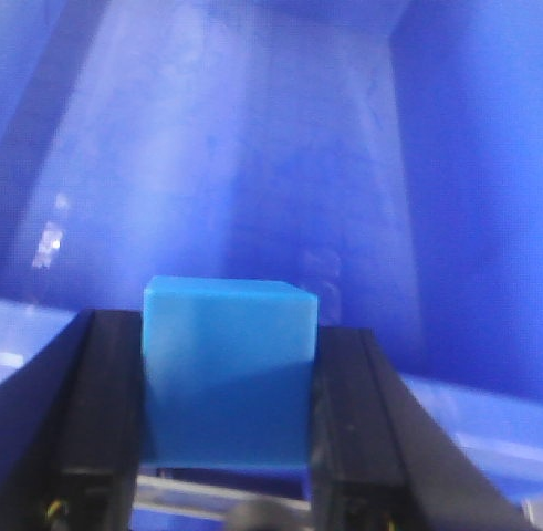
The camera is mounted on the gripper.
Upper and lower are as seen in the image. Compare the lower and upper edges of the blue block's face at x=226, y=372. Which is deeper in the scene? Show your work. Normal (right, down, forward): [0.12, 0.28, -0.95]
Result: Lower
